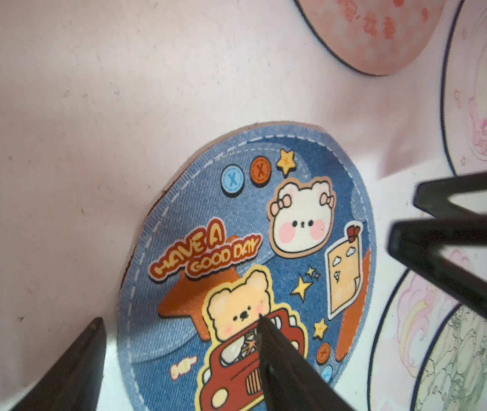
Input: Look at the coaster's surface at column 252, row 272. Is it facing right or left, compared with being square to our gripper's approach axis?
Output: right
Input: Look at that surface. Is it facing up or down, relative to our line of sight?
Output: down
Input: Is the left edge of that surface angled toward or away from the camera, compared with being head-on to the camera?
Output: toward
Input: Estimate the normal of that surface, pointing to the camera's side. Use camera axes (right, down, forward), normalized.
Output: x=0.61, y=0.13, z=-0.78
